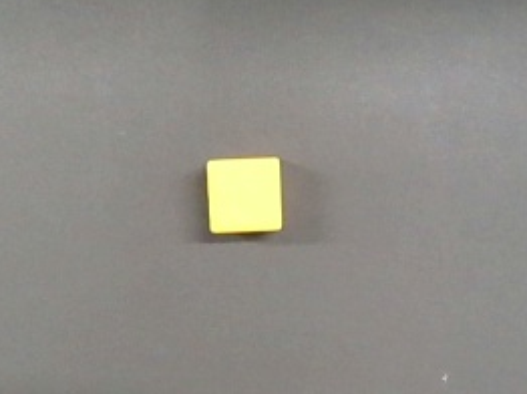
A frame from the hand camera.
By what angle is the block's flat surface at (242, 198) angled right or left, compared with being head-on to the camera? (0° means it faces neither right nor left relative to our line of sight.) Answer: 0°
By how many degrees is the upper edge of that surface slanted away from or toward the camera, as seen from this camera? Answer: 2° toward the camera
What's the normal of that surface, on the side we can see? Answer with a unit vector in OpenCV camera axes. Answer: [0.03, 0.04, -1.00]
